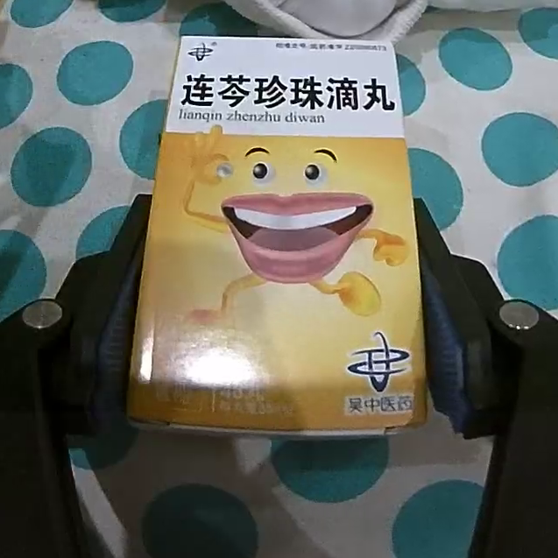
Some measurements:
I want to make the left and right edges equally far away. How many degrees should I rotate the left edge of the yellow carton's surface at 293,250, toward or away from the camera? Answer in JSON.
{"turn": "away", "degrees": 2}
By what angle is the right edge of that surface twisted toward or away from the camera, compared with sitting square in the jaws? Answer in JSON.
{"direction": "none", "degrees": 0}
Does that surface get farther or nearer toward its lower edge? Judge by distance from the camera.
nearer
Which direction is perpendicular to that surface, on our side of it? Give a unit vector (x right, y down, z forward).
[0.00, -0.27, -0.96]
